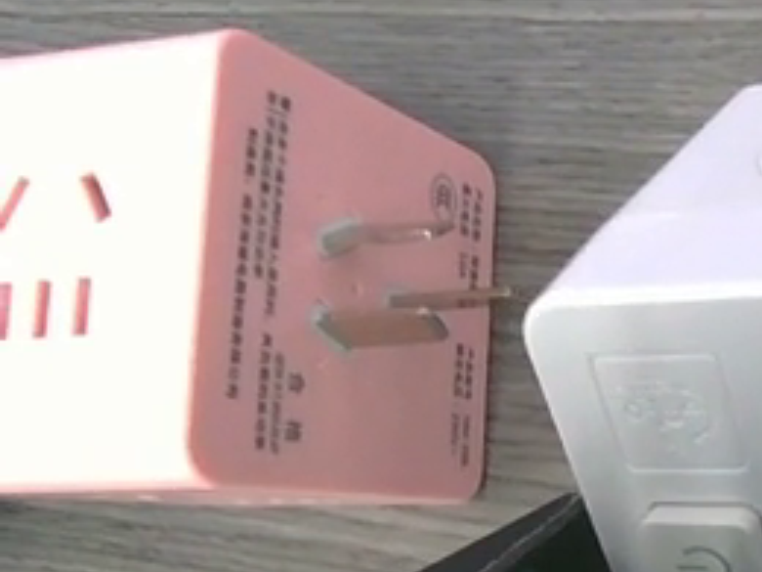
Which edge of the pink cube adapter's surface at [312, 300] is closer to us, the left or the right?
left
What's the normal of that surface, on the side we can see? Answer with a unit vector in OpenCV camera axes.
x=0.75, y=-0.07, z=-0.66
